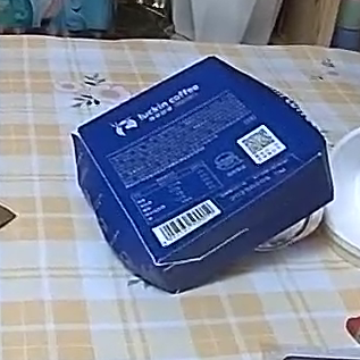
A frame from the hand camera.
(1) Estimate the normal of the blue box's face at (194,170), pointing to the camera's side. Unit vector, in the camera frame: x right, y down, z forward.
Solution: (-0.28, -0.69, -0.67)
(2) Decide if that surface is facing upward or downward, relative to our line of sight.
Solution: up
